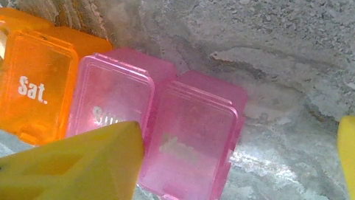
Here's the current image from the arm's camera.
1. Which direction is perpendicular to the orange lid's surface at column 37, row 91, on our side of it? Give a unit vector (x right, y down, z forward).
[-0.38, 0.29, -0.88]
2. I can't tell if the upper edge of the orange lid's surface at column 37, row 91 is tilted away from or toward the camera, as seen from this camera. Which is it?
Toward the camera.
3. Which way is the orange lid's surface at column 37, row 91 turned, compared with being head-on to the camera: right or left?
Left.
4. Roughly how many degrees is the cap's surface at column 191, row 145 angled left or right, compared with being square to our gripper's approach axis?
Left by 13°.
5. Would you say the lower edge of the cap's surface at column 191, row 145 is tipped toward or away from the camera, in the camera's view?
Away from the camera.
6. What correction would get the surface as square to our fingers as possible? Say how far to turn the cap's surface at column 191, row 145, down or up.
Turn it down by 22°.
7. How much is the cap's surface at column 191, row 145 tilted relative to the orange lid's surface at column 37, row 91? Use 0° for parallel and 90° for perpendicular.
1°.
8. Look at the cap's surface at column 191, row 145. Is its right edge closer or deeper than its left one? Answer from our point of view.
Closer.
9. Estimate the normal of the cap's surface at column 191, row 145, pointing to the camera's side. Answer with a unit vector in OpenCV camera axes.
[-0.40, 0.30, -0.87]
